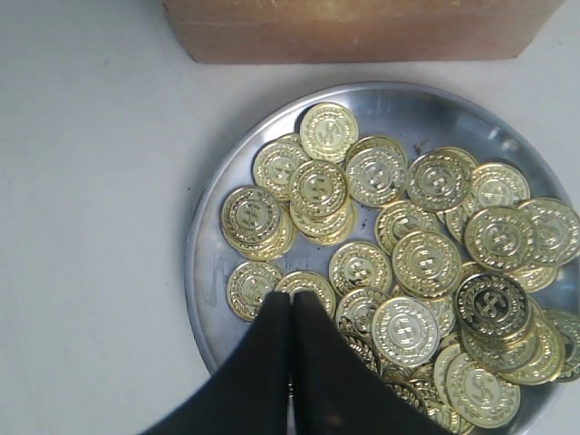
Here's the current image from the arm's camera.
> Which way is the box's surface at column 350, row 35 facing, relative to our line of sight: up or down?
down
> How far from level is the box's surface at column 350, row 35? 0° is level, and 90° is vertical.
88 degrees
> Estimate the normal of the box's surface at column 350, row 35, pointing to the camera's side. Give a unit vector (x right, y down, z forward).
[-0.04, 0.99, -0.12]
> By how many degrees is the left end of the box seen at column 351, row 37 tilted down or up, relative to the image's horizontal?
0 degrees
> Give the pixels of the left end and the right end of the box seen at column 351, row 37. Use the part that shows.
column 166, row 37 and column 557, row 36
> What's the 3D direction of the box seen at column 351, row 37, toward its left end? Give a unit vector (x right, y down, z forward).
[-1.00, -0.03, 0.08]
